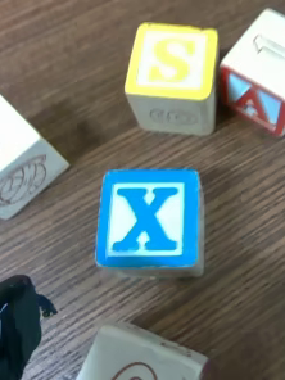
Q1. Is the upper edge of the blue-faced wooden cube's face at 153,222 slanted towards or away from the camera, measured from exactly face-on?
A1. Away.

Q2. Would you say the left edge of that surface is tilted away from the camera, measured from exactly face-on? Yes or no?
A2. Yes.

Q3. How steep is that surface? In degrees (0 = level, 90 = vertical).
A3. 2°.

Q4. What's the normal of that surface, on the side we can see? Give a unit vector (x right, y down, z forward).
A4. (-0.22, -0.26, -0.94)

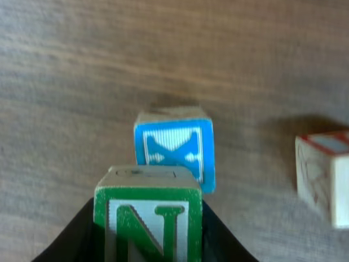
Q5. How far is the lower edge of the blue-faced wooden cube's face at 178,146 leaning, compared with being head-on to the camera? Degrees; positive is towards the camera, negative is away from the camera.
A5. -16

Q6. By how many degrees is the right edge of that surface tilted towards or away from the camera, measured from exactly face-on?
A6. Away by 5°.

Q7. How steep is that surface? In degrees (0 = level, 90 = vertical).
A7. 2°.

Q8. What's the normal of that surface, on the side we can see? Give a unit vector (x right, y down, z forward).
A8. (0.06, 0.21, -0.97)

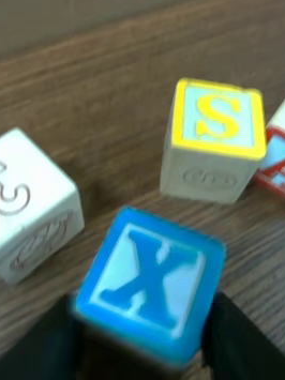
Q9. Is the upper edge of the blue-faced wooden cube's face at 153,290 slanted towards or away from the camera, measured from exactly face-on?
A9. Away.

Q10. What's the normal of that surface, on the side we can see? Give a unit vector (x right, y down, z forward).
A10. (0.01, -0.48, -0.88)

